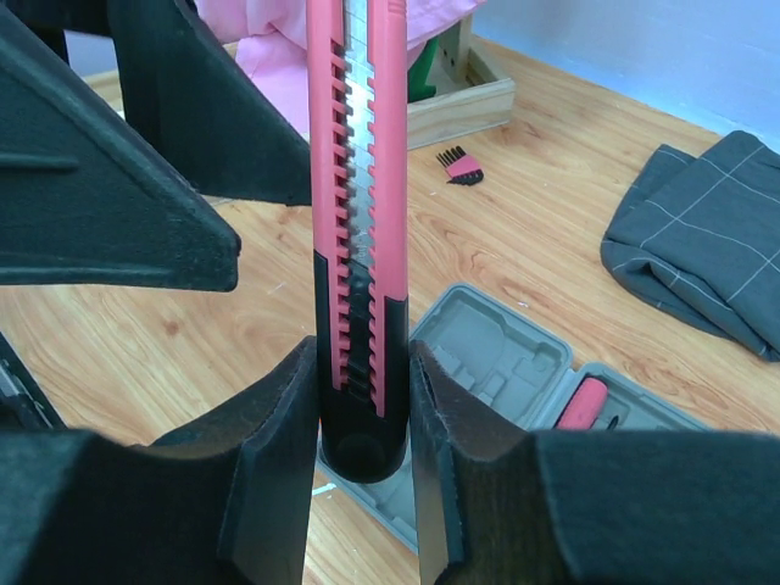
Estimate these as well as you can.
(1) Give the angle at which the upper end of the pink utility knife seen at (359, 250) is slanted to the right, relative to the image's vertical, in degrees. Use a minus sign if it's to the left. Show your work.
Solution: Ends: upper (354, 0); lower (363, 482)
Result: -1
